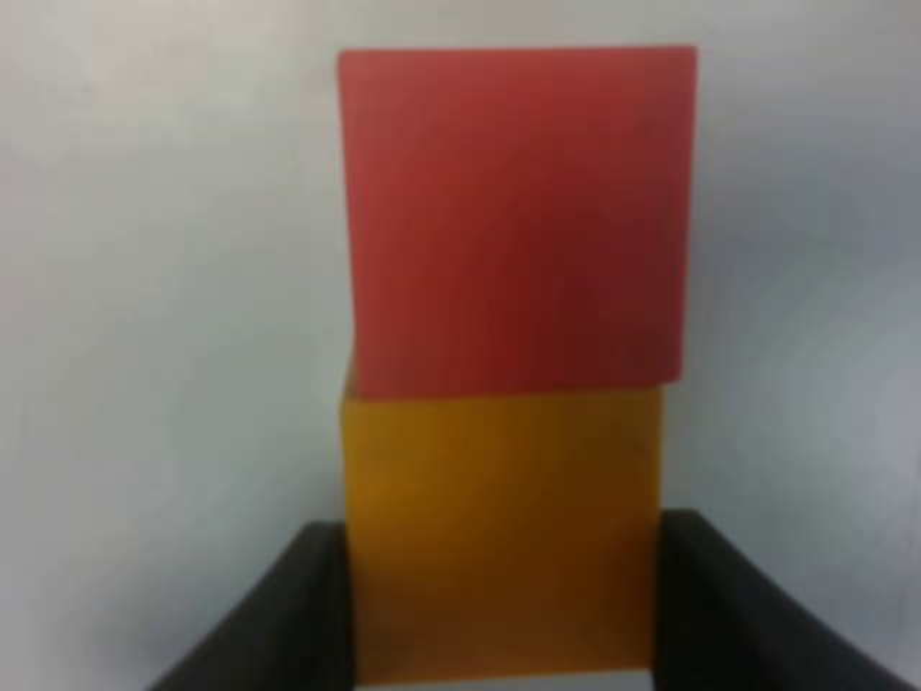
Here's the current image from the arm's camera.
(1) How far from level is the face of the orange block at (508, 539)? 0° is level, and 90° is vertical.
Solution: 5°.
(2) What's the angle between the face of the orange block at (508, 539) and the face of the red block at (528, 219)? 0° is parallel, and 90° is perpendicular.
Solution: 4°.
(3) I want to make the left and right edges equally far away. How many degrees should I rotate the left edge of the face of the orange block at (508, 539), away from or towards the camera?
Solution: Turn it 7° away from the camera.
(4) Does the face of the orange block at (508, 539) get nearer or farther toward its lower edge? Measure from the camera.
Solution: Farther.
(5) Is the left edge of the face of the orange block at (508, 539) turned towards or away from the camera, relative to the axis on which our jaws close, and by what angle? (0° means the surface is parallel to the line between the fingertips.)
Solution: 3° towards.
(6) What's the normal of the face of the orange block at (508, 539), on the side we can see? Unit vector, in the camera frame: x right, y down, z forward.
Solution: x=0.06, y=0.22, z=-0.97
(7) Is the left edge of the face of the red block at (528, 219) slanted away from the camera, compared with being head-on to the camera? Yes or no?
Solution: No.
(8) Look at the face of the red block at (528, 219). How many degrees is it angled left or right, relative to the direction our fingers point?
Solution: 6° right.
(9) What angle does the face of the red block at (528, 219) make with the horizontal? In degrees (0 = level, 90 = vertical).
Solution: 2°.
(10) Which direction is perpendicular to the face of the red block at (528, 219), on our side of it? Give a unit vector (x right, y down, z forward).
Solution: x=0.12, y=0.23, z=-0.97
